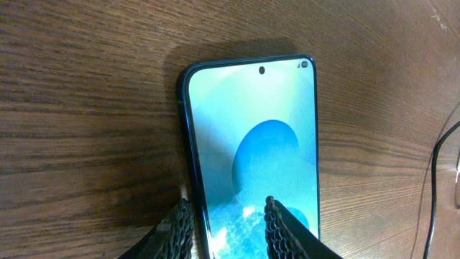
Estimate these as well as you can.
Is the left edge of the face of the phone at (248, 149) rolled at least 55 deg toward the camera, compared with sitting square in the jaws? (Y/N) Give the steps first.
Normal (right, down, forward): x=0.55, y=0.11, z=-0.83
Line between the fingertips: x=1.00, y=0.01, z=0.00
Result: N
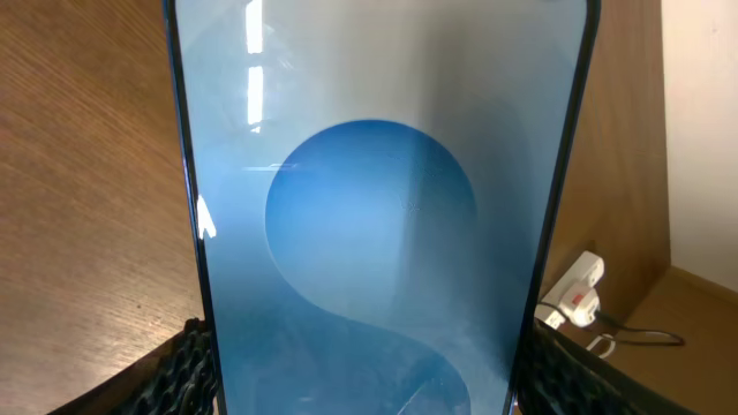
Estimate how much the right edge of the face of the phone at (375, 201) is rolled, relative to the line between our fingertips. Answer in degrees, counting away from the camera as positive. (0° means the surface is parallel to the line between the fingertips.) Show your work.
Normal (right, down, forward): x=0.00, y=0.26, z=-0.97
Line between the fingertips: x=1.00, y=0.01, z=0.00
Result: 0
